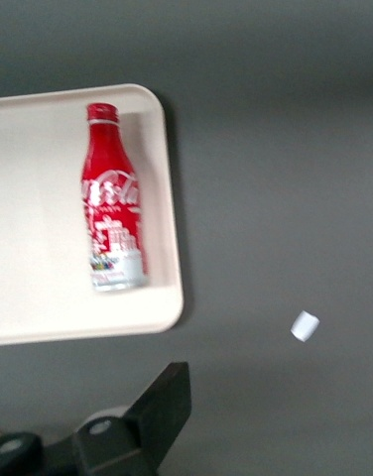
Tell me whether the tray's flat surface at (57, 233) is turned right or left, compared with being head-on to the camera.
left
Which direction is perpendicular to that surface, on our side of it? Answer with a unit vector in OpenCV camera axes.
x=-0.36, y=0.00, z=-0.93
